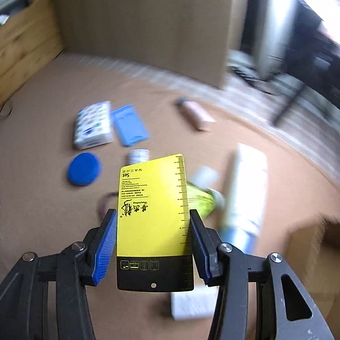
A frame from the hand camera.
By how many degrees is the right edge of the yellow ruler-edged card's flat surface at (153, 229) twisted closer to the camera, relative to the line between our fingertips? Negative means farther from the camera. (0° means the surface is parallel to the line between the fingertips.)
11

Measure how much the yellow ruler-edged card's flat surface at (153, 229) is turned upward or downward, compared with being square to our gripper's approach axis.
Up by 44°

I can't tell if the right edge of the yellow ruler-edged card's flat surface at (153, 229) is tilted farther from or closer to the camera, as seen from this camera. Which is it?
Closer

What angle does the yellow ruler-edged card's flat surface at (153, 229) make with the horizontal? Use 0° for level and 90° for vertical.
4°

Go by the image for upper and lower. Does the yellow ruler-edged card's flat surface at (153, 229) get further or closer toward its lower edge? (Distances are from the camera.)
Closer

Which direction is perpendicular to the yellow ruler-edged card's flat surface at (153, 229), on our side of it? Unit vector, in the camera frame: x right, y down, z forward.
x=-0.09, y=-0.48, z=-0.87

